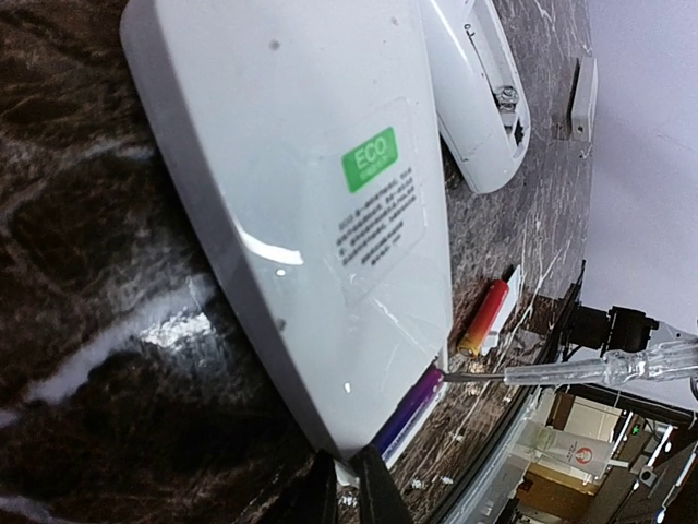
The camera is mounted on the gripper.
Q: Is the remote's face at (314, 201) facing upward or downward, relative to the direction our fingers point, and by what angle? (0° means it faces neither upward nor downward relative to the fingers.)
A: up by 2 degrees
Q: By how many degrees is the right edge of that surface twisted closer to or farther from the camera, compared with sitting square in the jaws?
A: farther by 45 degrees
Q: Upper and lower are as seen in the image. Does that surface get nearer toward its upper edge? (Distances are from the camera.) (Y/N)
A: Y
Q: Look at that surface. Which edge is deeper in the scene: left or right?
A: right
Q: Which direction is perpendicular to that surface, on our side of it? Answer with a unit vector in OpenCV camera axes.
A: x=0.71, y=0.25, z=-0.66
